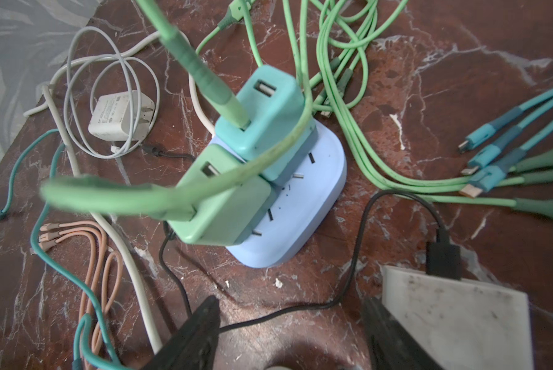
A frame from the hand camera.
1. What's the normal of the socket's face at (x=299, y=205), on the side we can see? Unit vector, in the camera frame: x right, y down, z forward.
(-0.31, -0.21, -0.93)
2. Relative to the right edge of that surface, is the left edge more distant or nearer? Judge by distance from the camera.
More distant.
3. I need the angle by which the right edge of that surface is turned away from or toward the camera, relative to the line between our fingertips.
Toward by 16 degrees.
